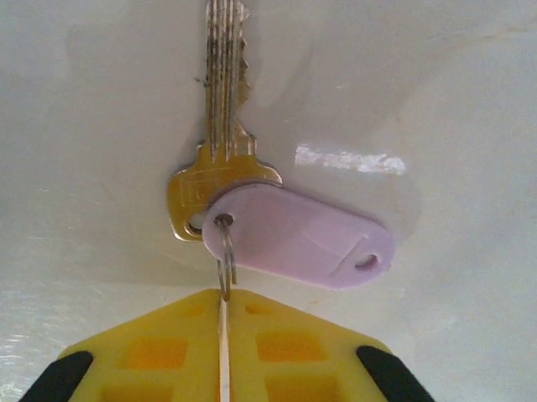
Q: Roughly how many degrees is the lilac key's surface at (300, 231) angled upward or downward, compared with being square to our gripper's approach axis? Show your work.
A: Normal (right, down, forward): [0.21, 0.60, -0.77]
Fingers: [-0.10, -0.52, 0.85]
Result: downward by 6°
